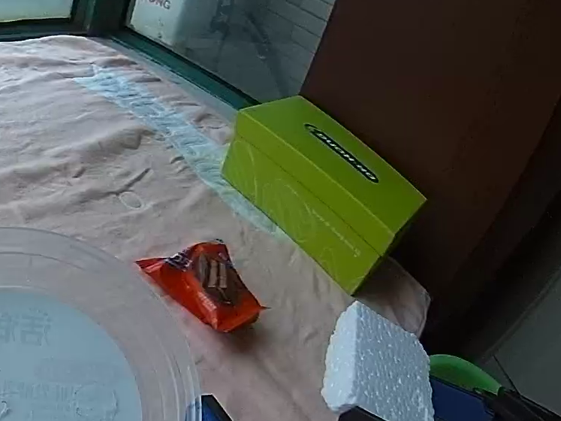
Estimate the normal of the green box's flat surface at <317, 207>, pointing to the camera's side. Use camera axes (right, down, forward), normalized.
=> (-0.53, 0.27, -0.80)
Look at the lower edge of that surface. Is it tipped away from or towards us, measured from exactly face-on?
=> away
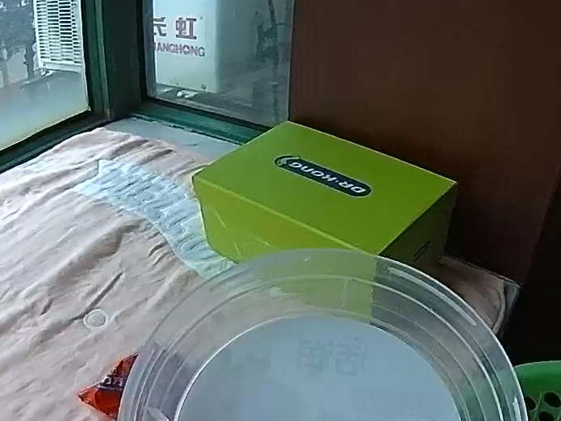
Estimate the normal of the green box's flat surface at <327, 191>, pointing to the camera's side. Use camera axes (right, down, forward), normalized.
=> (-0.08, -0.81, -0.58)
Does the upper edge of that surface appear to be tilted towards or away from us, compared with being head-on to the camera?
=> away
